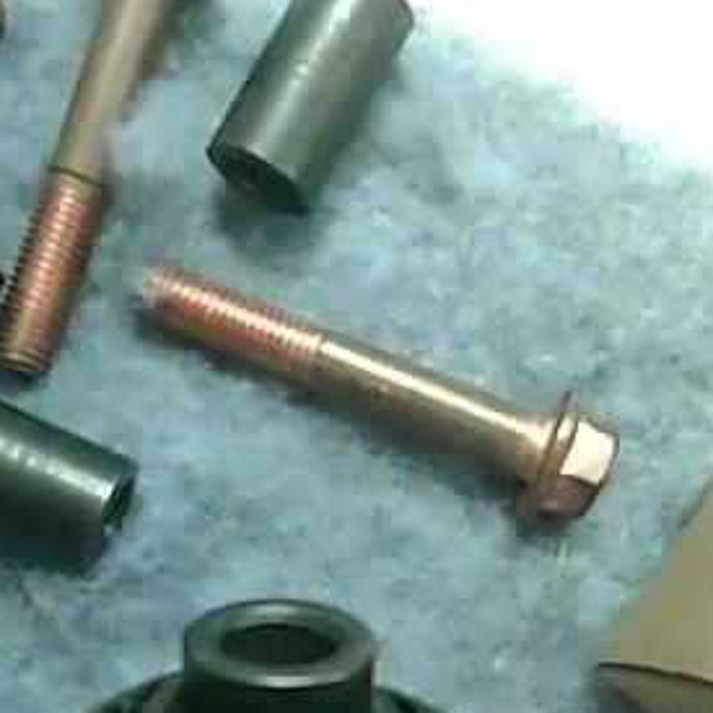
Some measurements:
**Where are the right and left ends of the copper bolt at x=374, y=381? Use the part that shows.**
x=607, y=476 and x=140, y=285

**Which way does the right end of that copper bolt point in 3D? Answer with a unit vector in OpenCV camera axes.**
(0.92, 0.37, -0.09)

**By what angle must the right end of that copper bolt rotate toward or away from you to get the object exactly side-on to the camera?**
Turn it 4 degrees away from me.

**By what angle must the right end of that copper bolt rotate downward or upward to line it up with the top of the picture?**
Turn it 22 degrees up.

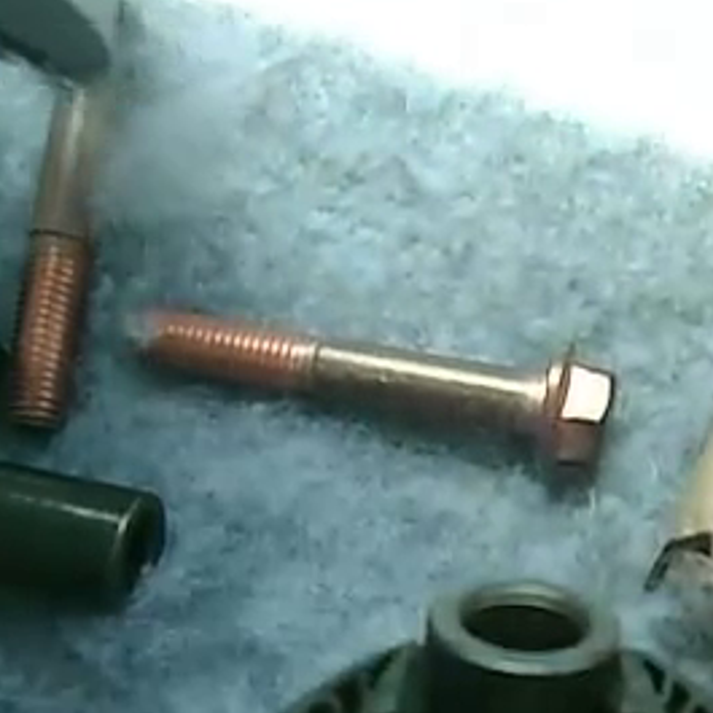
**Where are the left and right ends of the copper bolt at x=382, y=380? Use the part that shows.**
x=137, y=335 and x=610, y=423

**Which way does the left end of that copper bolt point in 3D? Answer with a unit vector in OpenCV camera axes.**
(-0.95, -0.17, 0.27)

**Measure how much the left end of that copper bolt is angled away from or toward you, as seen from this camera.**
15 degrees away.

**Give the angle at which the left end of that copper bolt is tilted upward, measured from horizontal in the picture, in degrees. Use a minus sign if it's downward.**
11

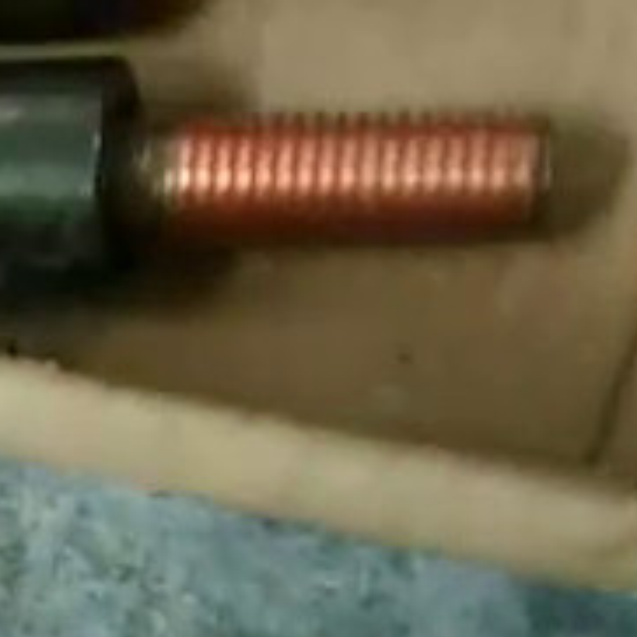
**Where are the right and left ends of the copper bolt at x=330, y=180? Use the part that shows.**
x=550, y=171 and x=124, y=189

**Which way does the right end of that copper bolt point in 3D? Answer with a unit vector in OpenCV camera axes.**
(1.00, 0.03, -0.07)

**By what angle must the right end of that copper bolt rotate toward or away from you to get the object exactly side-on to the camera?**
Turn it 4 degrees away from me.

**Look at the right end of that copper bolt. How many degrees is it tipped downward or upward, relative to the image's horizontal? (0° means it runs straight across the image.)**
2 degrees up.

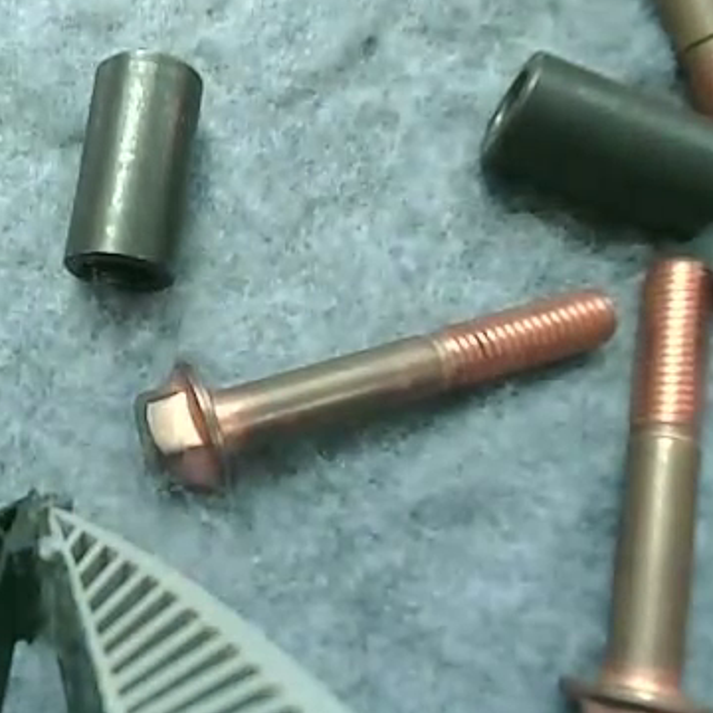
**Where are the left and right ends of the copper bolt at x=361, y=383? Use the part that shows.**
x=142, y=442 and x=616, y=314

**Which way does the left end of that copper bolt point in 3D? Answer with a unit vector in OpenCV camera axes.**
(-0.88, 0.24, -0.40)

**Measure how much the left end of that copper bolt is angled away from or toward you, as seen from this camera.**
25 degrees toward.

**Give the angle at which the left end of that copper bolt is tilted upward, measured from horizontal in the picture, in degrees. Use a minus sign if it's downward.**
-15

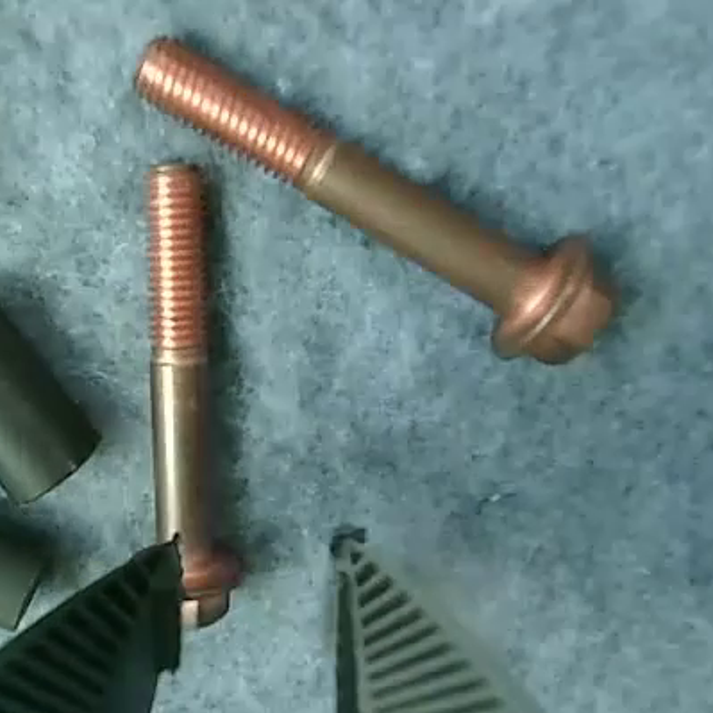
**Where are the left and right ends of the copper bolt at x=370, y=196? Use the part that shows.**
x=143, y=58 and x=599, y=333

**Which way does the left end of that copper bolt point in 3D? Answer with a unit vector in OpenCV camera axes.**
(-0.85, -0.51, -0.15)

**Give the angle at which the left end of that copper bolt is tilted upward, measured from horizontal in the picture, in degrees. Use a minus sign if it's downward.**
31

